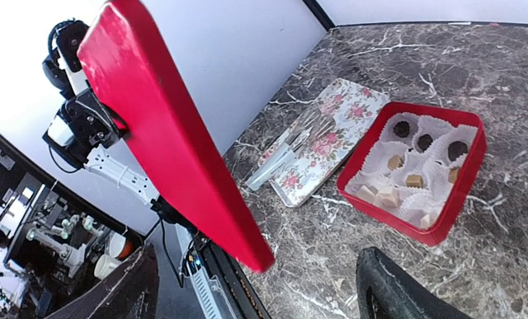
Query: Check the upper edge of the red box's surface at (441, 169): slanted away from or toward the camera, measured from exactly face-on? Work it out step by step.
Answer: Normal (right, down, forward): [-0.65, -0.56, -0.52]
Result: Away.
